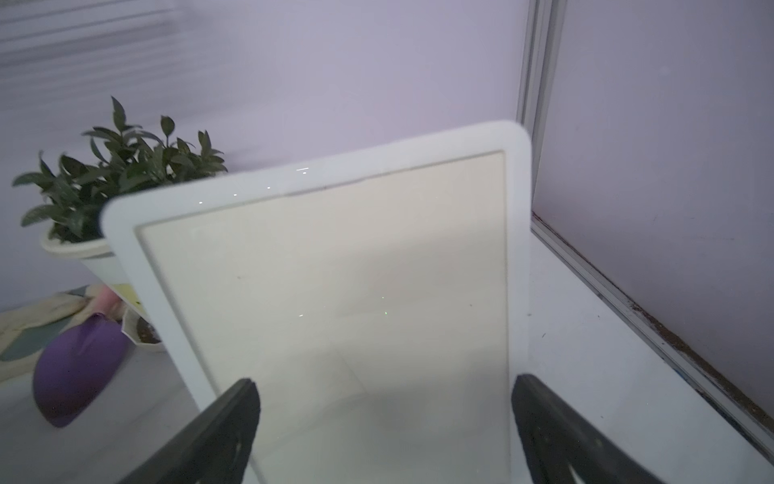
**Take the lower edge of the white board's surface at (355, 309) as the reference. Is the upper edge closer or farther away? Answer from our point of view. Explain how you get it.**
Normal (right, down, forward): (0.14, 0.35, -0.93)
Result: Closer

